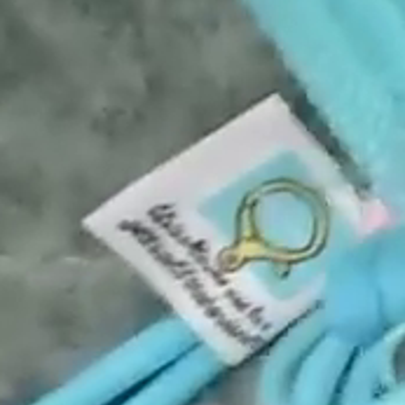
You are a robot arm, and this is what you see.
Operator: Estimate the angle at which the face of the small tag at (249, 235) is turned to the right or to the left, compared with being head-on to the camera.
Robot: 5° right.
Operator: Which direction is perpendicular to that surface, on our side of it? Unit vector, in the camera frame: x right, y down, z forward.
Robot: x=0.05, y=-0.07, z=-1.00
